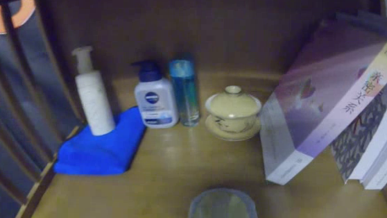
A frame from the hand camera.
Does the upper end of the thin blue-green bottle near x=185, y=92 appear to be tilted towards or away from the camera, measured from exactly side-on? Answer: Towards
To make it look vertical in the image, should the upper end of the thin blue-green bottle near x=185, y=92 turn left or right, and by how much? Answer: Turn it 10° right
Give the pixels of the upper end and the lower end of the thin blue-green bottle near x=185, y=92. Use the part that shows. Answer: x=179, y=58 and x=192, y=126
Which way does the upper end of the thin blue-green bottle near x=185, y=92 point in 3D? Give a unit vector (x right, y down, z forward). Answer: [-0.12, -0.84, -0.53]
